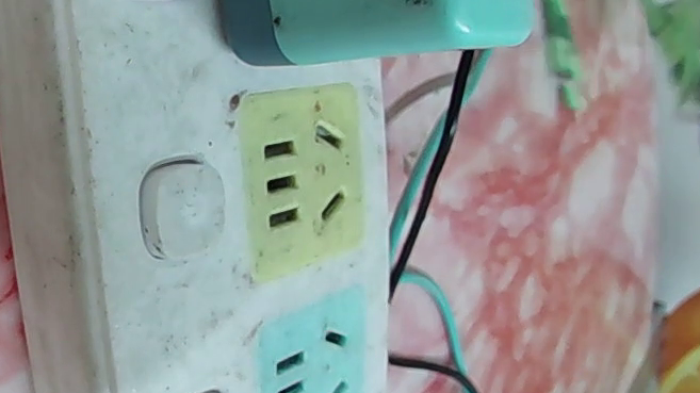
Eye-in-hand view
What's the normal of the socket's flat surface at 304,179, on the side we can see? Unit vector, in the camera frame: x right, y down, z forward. x=0.79, y=0.10, z=-0.61
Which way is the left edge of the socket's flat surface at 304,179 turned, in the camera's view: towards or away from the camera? Towards
